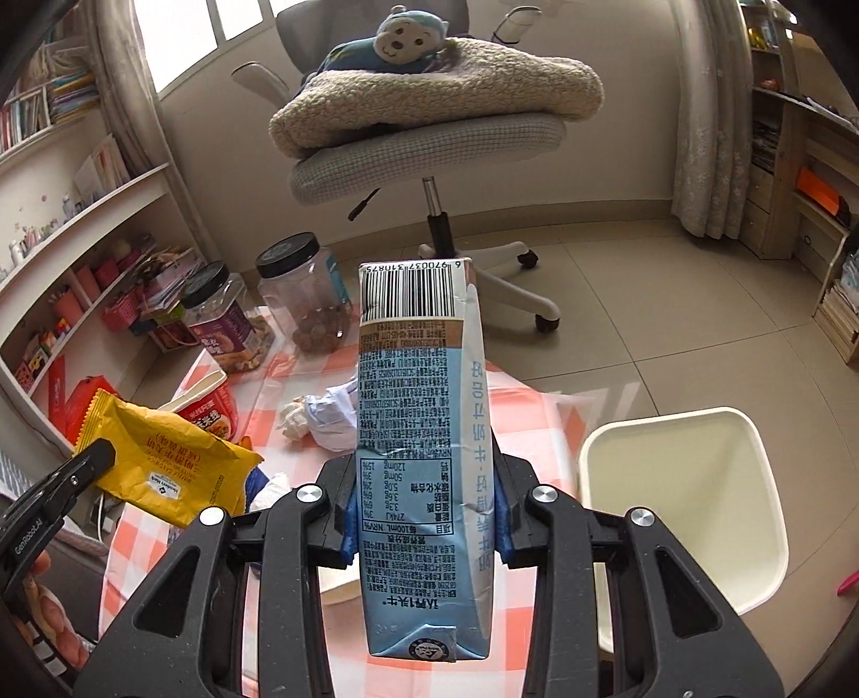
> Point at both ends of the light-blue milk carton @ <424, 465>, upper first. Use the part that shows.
<416, 260> and <435, 663>
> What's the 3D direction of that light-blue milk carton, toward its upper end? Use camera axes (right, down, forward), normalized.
[-0.05, -0.97, 0.25]
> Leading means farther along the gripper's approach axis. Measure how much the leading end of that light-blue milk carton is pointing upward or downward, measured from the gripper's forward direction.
61 degrees up.
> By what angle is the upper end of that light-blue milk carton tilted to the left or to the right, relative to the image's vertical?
3 degrees left.
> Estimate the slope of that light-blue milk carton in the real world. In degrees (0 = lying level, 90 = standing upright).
31 degrees.
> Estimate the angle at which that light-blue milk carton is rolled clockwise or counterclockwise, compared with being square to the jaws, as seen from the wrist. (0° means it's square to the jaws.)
3 degrees CCW.
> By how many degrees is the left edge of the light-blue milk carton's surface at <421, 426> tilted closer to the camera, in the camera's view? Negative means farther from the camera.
-8
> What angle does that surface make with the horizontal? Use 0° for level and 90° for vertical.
33 degrees.
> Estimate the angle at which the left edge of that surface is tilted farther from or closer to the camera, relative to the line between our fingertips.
7 degrees farther.
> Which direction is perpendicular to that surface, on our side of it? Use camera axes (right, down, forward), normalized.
[-0.11, -0.24, -0.97]
